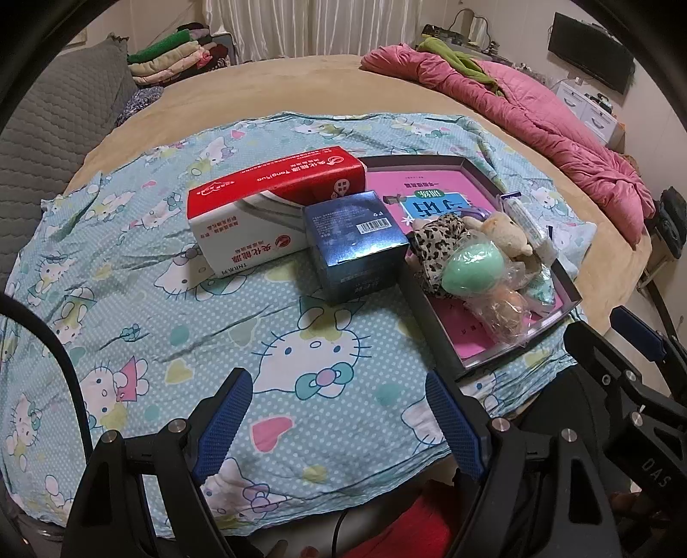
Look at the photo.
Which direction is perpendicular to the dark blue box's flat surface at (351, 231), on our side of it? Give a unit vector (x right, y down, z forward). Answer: x=0.03, y=-0.52, z=-0.86
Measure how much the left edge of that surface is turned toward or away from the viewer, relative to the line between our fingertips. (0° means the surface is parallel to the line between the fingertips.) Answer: 0°
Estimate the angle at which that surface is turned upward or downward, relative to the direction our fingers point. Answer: up by 42°
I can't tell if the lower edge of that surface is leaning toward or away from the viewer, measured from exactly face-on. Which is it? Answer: toward
